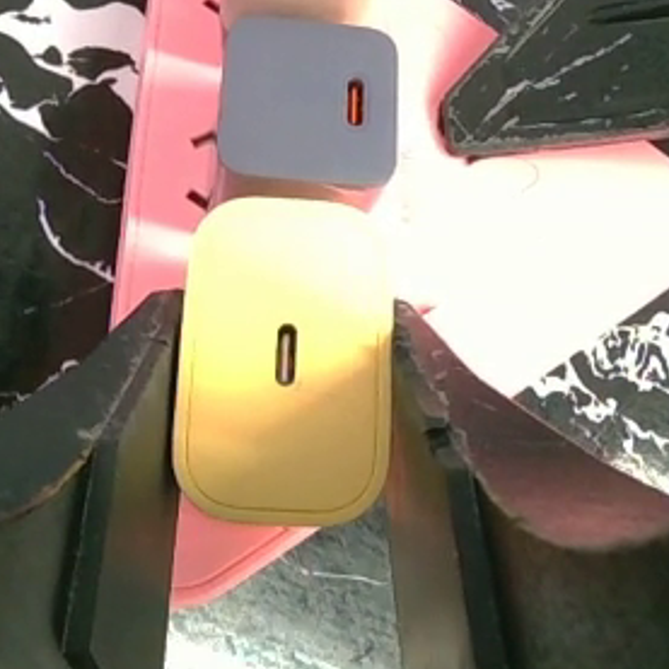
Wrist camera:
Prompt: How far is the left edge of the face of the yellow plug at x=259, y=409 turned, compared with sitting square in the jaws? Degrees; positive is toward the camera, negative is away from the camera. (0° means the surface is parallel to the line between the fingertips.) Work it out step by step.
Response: Normal (right, down, forward): (0.08, -0.21, -0.97)
Line between the fingertips: (1.00, 0.01, 0.04)
Result: 2

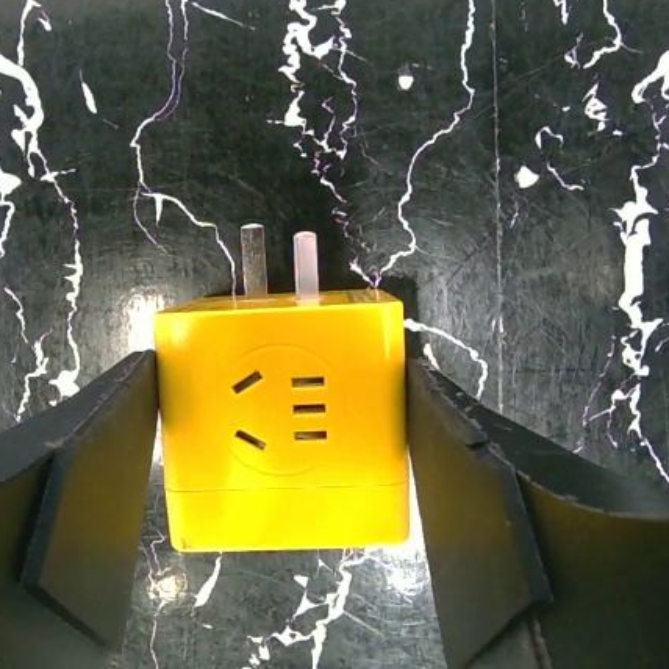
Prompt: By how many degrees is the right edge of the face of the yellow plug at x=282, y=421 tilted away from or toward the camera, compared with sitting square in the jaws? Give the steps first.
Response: Normal (right, down, forward): (0.00, 0.14, -0.99)
Line between the fingertips: (1.00, 0.01, 0.07)
Result: 4° toward.

